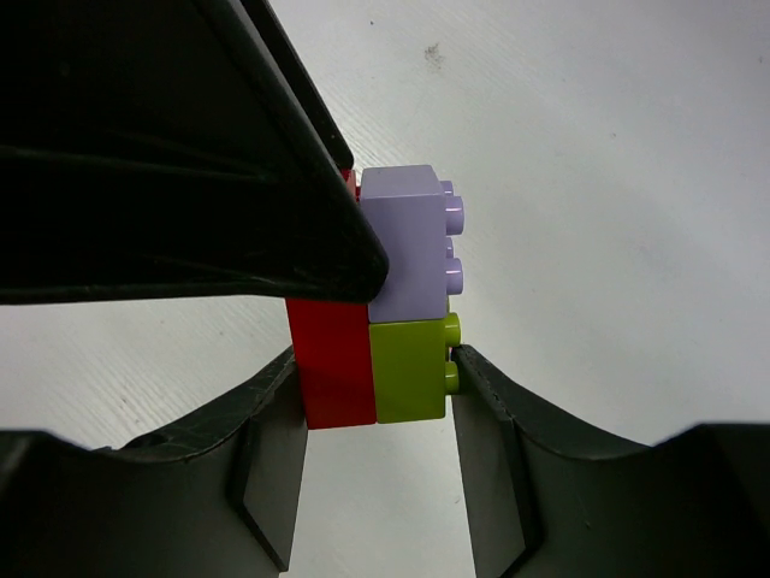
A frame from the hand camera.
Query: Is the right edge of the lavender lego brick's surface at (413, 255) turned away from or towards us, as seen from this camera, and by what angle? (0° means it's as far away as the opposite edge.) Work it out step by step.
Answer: Normal (right, down, forward): (0.05, 0.42, -0.91)
Result: away by 6 degrees
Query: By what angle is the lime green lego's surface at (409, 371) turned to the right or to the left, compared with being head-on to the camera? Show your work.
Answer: Normal (right, down, forward): (0.07, 0.44, -0.89)
Result: right by 8 degrees
